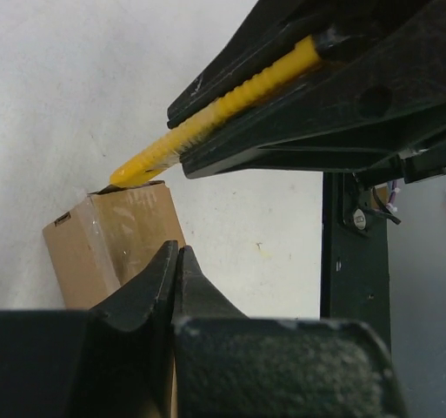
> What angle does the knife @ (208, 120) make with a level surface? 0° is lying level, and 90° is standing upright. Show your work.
Ends: left (112, 187); right (316, 45)
Axis, right to left (right, down, forward): [-0.75, 0.34, 0.57]
Up: [0.63, -0.22, -0.75]
Result: 76°
